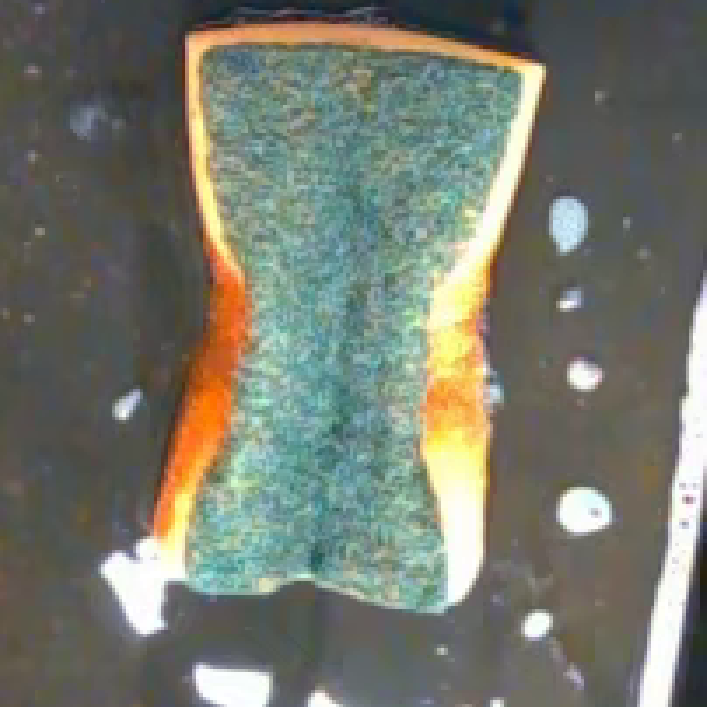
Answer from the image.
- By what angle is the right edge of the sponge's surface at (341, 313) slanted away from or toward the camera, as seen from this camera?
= 1° away
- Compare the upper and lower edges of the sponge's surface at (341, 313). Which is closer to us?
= Upper
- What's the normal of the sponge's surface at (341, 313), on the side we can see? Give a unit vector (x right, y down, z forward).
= x=0.02, y=0.24, z=-0.97
